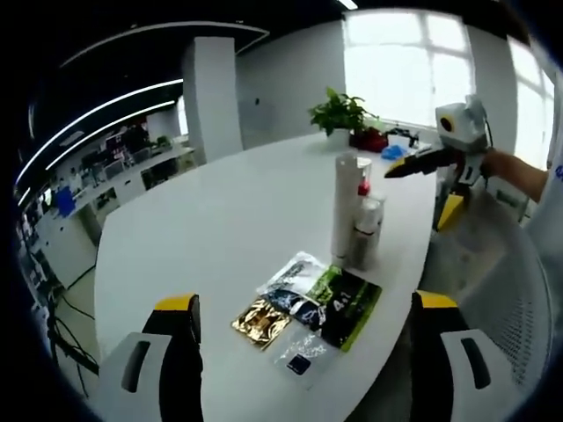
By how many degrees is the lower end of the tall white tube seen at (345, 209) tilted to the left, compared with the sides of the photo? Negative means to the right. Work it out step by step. Ends: lower (337, 265); upper (349, 152)
Result: 6
